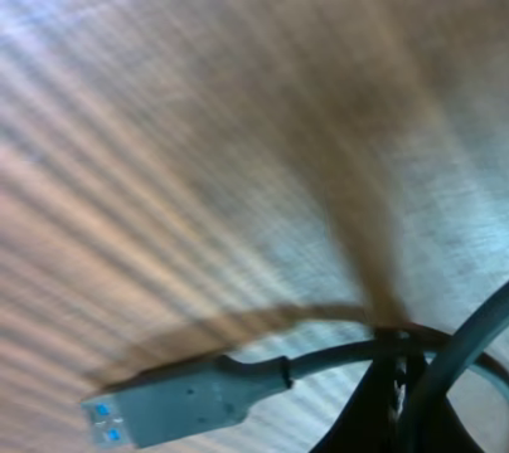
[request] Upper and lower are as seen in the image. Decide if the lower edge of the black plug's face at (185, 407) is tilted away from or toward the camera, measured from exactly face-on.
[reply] away
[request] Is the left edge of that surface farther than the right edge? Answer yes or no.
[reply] yes
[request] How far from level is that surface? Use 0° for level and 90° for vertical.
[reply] 17 degrees
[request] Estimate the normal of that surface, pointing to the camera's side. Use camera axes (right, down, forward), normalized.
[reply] [-0.31, 0.37, -0.87]
